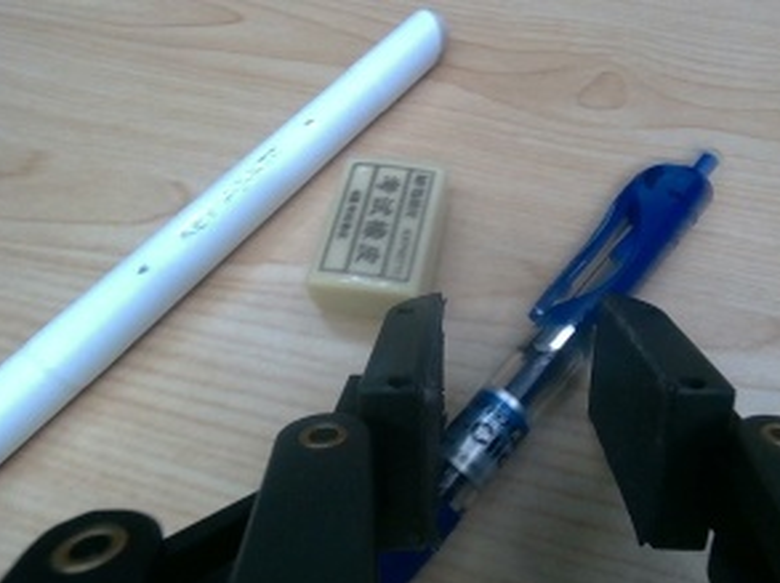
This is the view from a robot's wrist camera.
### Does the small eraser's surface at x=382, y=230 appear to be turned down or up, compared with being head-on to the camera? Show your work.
Normal (right, down, forward): x=-0.12, y=-0.48, z=-0.87
Result: up

